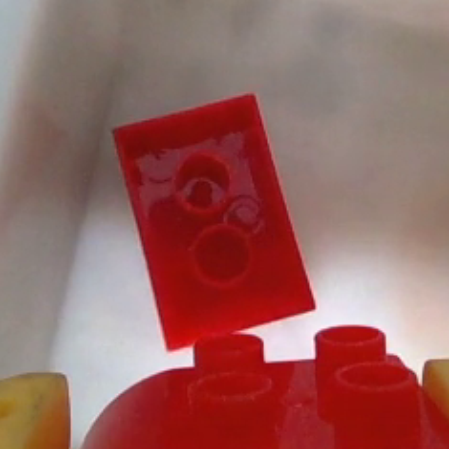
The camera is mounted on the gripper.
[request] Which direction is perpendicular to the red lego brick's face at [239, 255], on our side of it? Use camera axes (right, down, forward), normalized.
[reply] [0.05, -0.08, -0.99]
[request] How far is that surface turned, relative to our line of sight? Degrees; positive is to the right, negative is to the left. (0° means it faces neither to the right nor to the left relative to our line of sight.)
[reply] 4
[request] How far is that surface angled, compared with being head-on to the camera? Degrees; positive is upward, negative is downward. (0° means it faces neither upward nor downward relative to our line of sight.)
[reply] 3
